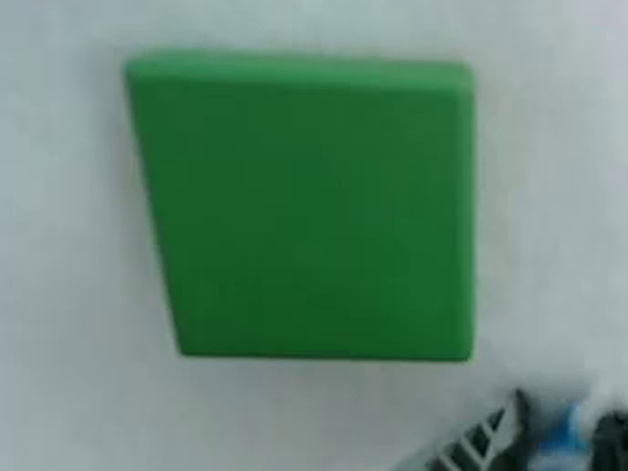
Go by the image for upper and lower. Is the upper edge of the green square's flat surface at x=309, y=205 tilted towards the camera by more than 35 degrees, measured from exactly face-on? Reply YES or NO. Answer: NO
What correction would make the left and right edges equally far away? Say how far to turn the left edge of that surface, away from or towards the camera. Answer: Turn it 17 degrees towards the camera
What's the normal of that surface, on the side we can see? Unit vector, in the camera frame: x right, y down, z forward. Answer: [-0.26, 0.43, -0.86]
